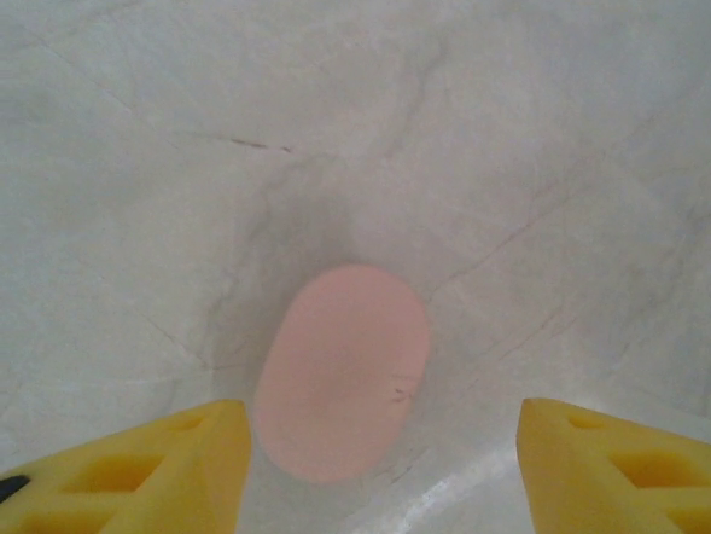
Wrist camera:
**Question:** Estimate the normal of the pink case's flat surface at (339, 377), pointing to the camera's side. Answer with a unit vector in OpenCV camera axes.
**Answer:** [0.10, 0.10, -0.99]

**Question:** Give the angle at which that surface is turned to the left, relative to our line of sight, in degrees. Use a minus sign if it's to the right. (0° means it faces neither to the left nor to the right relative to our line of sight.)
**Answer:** -4

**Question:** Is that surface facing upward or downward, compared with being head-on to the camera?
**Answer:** down

